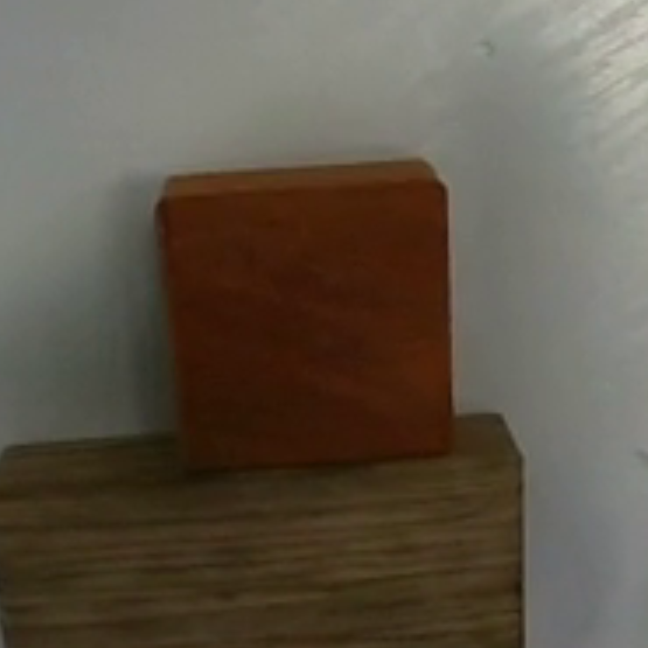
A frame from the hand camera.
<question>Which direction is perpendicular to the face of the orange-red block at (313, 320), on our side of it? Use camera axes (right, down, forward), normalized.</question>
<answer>[0.04, 0.27, -0.96]</answer>
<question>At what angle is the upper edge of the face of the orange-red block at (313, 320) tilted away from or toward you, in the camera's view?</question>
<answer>15 deg toward me.</answer>
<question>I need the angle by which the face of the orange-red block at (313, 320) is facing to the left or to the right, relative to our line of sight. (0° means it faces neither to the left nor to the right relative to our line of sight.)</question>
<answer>2 deg to the right.</answer>
